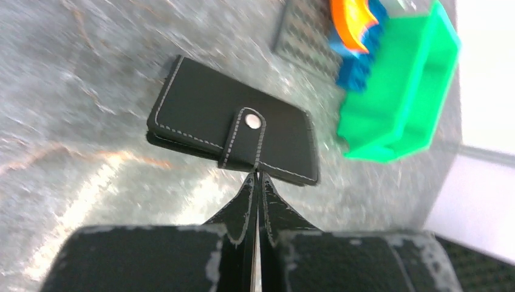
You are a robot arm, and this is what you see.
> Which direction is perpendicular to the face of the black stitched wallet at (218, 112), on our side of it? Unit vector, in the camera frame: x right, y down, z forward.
(0.46, -0.45, -0.77)
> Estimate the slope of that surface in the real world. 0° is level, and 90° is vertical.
42°
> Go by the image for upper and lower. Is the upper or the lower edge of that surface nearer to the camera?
the lower edge
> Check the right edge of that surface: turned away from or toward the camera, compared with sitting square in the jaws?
away from the camera
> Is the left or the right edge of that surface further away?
the right edge
